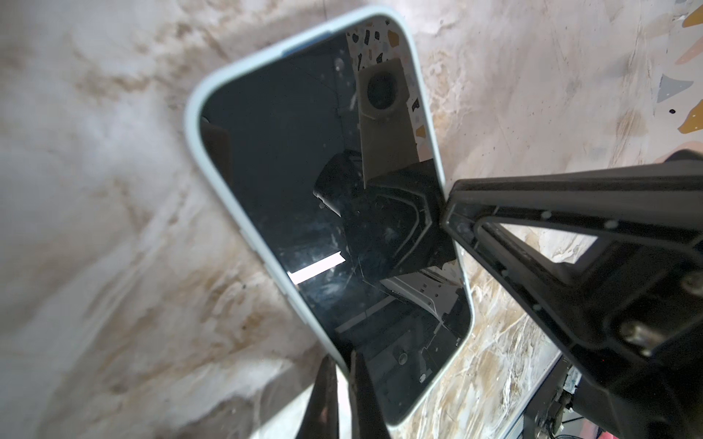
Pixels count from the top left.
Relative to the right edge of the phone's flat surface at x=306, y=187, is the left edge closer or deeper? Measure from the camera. closer
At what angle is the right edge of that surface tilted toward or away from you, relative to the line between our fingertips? away by 24 deg
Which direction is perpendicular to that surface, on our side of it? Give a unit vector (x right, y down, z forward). [0.44, 0.13, -0.89]
